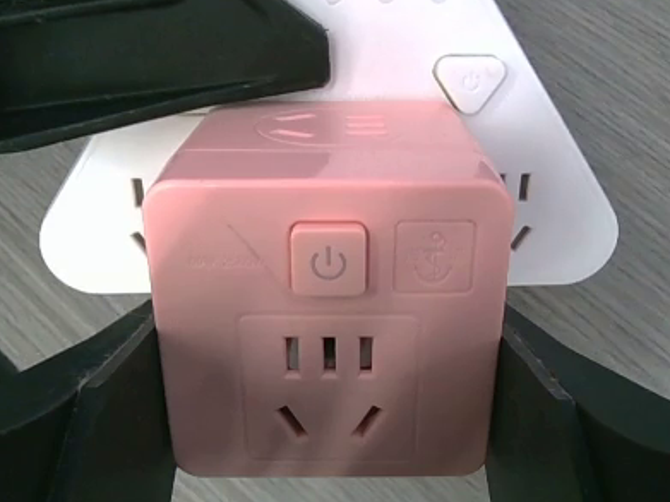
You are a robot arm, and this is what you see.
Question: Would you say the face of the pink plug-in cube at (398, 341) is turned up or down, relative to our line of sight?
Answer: down

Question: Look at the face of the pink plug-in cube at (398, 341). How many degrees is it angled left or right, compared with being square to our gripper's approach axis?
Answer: 1 degree left

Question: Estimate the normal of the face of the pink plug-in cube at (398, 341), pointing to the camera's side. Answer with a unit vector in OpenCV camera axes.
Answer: (-0.03, 0.35, -0.94)

